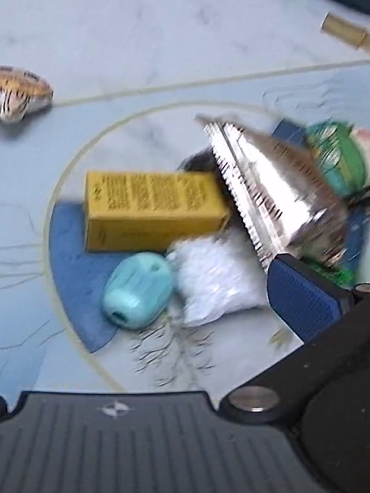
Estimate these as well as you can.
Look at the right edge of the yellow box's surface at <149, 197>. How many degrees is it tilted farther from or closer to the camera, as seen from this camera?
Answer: 11 degrees farther
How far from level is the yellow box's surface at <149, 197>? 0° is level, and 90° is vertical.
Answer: 2 degrees
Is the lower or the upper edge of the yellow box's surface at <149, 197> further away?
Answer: upper
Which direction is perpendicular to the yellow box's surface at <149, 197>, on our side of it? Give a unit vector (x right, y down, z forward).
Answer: (0.20, -0.56, -0.80)
